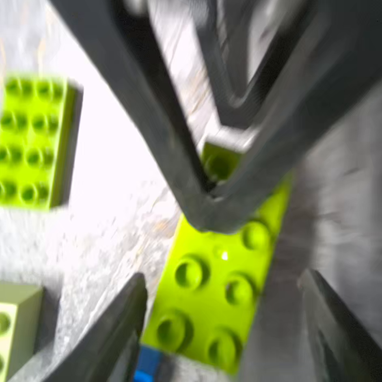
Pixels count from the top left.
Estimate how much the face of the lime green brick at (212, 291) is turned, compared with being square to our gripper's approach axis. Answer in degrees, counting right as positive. 0
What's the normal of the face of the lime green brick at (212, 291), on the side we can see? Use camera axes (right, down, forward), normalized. (-0.13, 0.00, -0.99)
